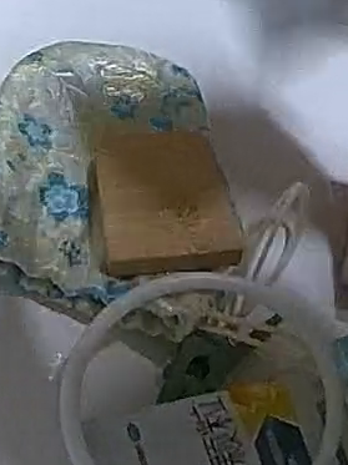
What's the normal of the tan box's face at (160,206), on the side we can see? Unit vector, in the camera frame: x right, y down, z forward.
(0.11, -0.58, -0.81)
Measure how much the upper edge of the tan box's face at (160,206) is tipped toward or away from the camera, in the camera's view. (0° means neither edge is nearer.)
38° away from the camera.
